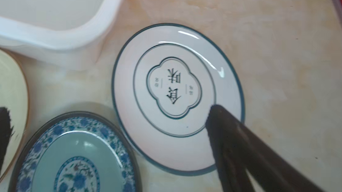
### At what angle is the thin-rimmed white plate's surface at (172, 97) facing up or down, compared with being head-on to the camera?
10 degrees up.

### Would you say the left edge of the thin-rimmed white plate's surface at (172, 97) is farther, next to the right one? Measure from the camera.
No.

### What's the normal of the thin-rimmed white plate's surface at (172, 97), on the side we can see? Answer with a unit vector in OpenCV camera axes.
x=0.28, y=-0.17, z=-0.94

